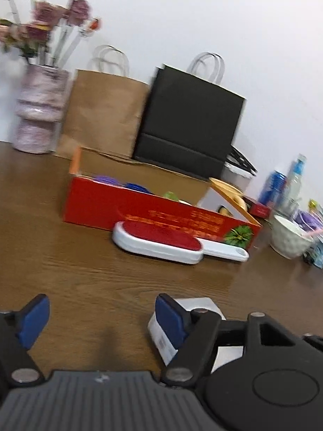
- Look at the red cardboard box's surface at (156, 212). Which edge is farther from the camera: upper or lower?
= the lower edge
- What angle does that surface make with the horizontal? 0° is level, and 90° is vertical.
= 88 degrees
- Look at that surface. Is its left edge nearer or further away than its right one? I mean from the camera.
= nearer
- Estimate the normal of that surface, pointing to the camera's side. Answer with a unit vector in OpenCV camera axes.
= (0.23, 0.46, -0.86)
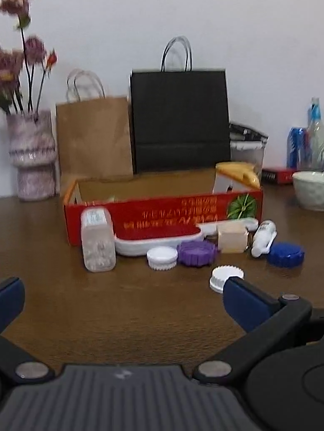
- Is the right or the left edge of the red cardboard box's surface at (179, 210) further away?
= the right edge
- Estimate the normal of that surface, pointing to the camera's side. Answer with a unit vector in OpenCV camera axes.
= (0.20, 0.29, -0.94)
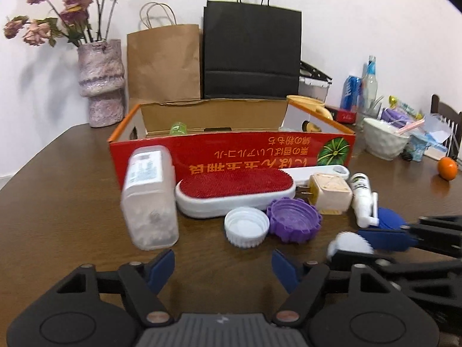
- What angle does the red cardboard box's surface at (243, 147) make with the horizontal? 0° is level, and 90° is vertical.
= 89 degrees
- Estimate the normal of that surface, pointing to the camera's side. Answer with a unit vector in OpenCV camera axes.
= (0.24, 0.50, -0.83)
